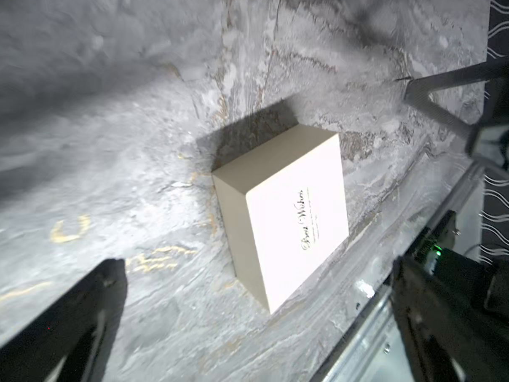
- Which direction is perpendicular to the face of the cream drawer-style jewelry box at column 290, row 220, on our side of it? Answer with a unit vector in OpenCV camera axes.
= [0.62, 0.31, -0.72]
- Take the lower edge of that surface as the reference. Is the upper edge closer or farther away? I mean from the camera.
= Closer
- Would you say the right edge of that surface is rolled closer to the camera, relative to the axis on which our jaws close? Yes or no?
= No
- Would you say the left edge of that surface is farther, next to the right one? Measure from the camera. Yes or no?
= No
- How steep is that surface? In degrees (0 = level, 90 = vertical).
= 1 degree
